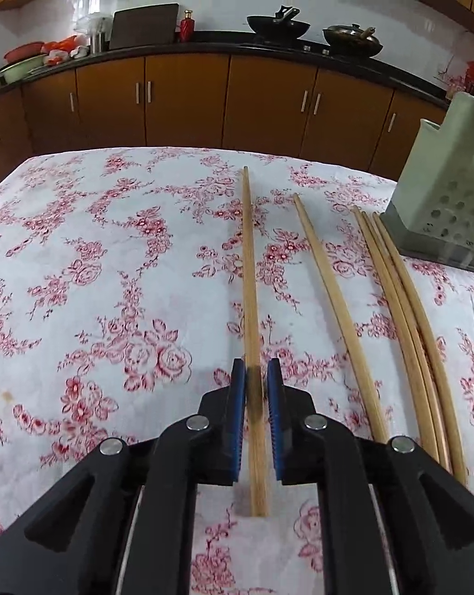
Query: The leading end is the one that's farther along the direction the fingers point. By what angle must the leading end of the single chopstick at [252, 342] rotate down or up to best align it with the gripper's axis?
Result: Turn it 36° down
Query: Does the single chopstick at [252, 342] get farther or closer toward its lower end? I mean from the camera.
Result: Closer
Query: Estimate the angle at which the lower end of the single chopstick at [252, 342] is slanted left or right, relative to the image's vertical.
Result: 3° right
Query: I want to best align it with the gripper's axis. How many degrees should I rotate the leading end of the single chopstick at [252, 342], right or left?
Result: Turn it 3° right
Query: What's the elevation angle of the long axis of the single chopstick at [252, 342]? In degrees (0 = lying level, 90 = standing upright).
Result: 0°
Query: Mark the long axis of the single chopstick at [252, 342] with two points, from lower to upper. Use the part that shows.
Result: [260, 516] and [245, 166]
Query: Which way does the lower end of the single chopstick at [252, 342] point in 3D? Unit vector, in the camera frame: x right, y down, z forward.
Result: (0.00, 0.78, -0.62)
